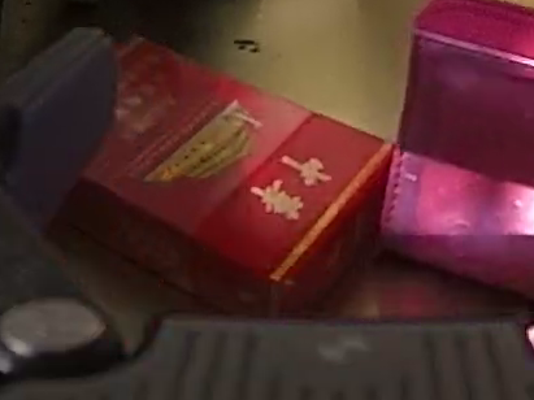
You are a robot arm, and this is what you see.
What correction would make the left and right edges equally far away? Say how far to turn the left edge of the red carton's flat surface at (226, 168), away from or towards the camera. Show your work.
Normal (right, down, forward): [0.00, -0.70, -0.72]
Result: turn it towards the camera by 2°
